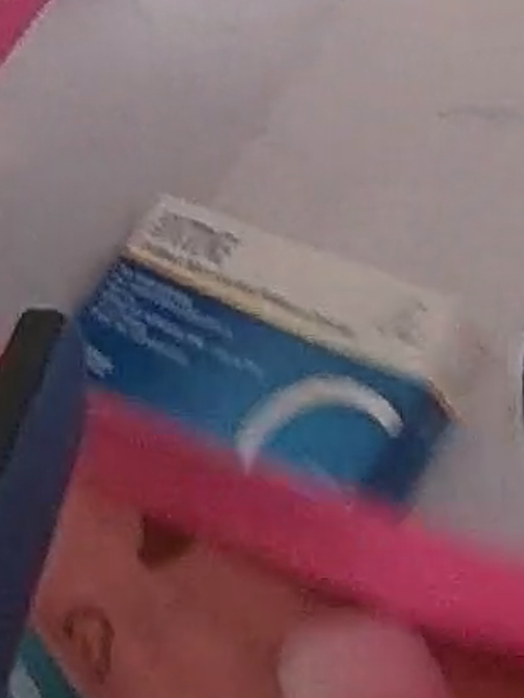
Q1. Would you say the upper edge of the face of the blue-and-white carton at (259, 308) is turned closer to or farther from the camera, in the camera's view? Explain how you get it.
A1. Normal (right, down, forward): (-0.44, -0.47, -0.77)
Result: farther from the camera

